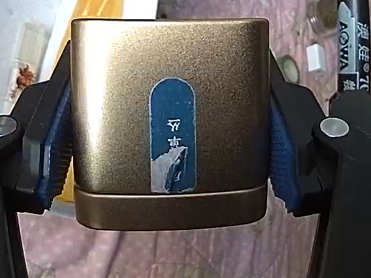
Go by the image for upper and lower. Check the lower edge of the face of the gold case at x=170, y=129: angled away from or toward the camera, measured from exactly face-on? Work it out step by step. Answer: Normal (right, down, forward): (0.06, 0.28, -0.96)
Result: Away from the camera.
